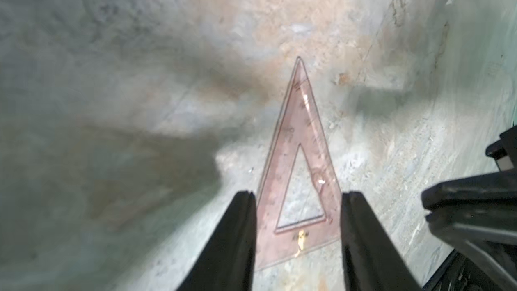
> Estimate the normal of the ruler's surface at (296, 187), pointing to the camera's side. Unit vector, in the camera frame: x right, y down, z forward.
(0.58, 0.40, -0.71)
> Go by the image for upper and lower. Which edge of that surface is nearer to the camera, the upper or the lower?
Upper
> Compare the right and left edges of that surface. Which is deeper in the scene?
Right
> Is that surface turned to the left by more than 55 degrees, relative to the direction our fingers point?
No
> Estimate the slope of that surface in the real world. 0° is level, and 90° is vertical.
0 degrees
